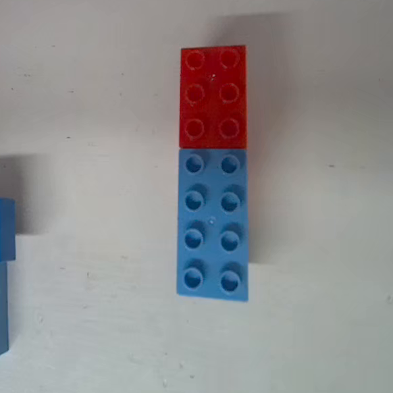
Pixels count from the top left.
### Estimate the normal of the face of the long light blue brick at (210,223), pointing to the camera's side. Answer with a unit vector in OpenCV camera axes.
[-0.09, -0.05, -0.99]

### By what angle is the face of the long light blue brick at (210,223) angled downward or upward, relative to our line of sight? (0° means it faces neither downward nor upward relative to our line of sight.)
0 deg.

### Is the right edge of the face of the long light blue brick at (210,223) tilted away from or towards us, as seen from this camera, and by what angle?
Towards us by 4 deg.

